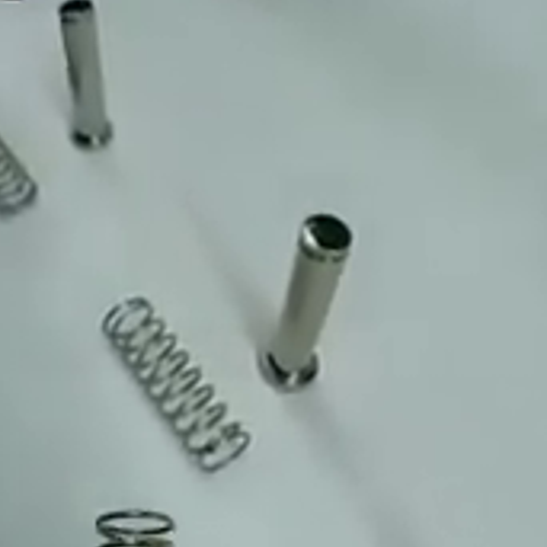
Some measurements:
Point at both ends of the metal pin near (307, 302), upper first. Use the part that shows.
(330, 215) and (282, 389)
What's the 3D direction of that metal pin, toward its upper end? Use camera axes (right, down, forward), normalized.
[0.13, -0.62, -0.78]
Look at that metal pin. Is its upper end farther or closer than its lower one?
closer
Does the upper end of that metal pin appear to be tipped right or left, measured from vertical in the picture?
right
